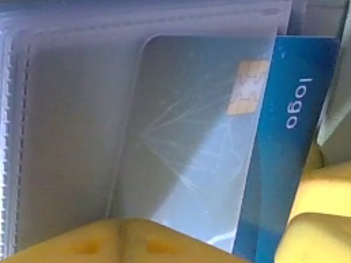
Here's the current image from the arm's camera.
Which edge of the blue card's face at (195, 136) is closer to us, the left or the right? Left
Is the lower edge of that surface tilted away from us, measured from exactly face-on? Yes
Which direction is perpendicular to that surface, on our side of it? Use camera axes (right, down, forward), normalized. [0.60, 0.42, -0.68]
